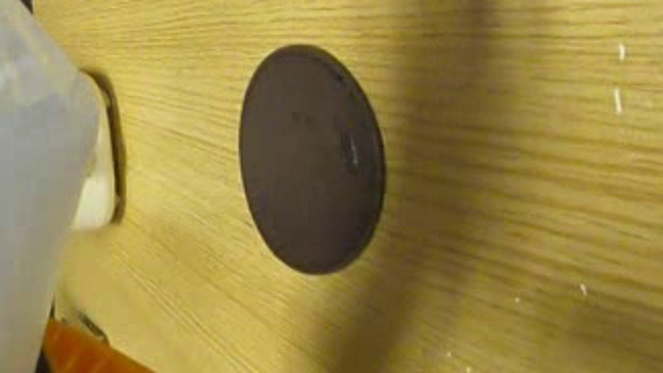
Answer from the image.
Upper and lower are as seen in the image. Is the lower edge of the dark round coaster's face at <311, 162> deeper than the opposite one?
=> Yes.
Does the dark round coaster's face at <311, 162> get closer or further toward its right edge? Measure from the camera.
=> Closer.
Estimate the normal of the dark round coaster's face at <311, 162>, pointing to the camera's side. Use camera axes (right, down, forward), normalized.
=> [-0.75, 0.15, -0.65]
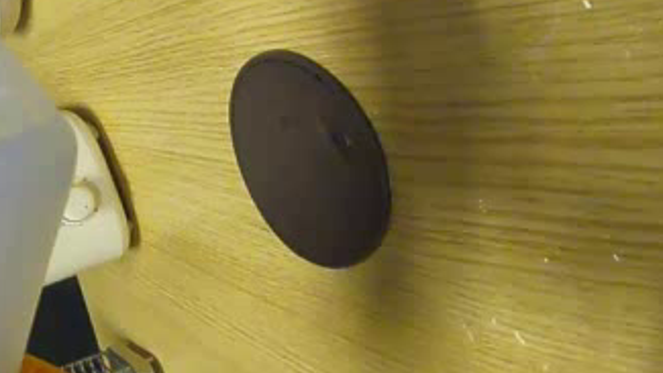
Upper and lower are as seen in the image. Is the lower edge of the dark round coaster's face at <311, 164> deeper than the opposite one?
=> Yes.
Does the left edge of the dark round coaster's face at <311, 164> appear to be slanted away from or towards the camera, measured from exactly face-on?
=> Away.
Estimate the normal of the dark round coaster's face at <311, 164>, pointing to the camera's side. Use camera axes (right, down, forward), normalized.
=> [-0.70, 0.36, -0.62]
